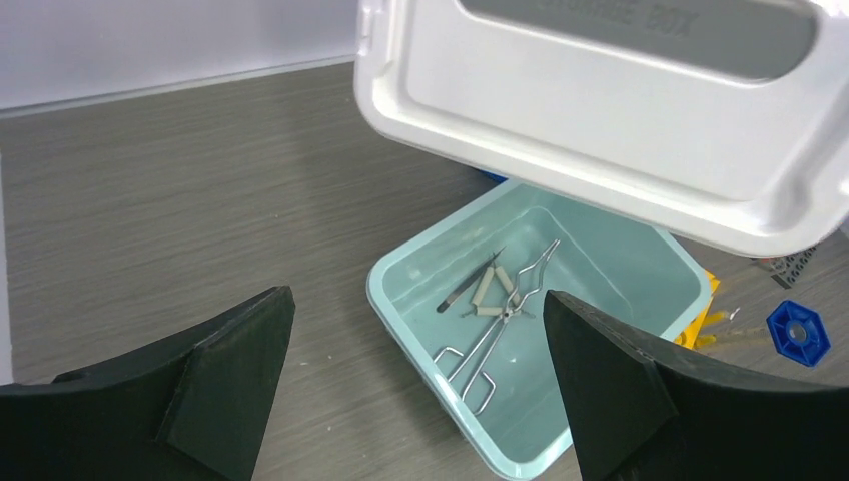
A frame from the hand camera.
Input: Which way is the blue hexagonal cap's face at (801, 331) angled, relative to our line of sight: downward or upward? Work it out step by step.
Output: Normal (right, down, forward): [0.14, -0.31, -0.94]
Result: Up
